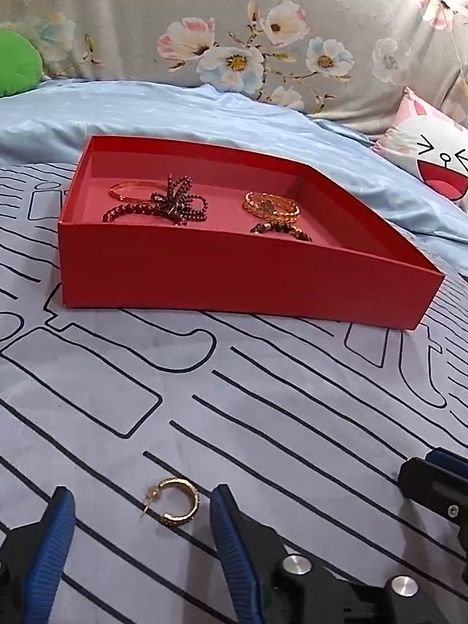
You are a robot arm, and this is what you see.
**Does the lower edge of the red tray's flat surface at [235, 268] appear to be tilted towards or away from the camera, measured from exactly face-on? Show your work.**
Normal (right, down, forward): [0.22, 0.64, -0.74]
Result: away from the camera

